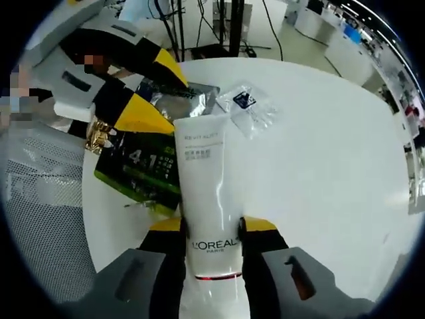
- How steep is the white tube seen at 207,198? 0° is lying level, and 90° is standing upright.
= 9°.
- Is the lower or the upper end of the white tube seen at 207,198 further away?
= Upper.
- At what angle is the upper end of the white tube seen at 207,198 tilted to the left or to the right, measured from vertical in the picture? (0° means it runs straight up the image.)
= 7° left.
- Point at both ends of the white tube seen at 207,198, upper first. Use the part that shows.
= 198,116 and 218,279
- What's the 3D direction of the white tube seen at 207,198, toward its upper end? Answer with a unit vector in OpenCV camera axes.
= (-0.13, -0.90, 0.42)
